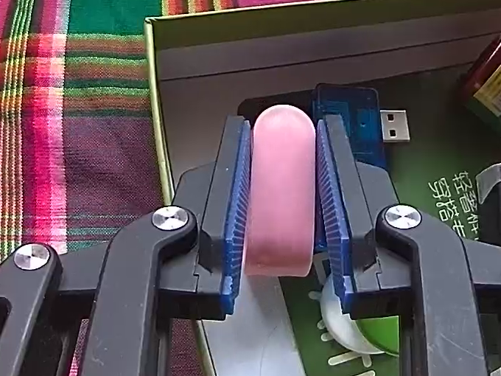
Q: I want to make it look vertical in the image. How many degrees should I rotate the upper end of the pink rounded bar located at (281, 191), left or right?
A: turn it left by 3°
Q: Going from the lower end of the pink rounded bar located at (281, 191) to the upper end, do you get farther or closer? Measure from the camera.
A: farther
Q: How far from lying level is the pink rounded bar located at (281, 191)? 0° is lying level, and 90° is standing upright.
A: 7°
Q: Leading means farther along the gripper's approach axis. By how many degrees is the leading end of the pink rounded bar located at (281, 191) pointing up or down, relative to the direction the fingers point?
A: up by 43°
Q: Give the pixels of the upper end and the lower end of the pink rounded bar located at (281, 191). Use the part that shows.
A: (285, 105) and (277, 276)
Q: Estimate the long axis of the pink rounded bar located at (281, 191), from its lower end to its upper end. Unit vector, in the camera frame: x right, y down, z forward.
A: [0.07, -0.98, 0.16]
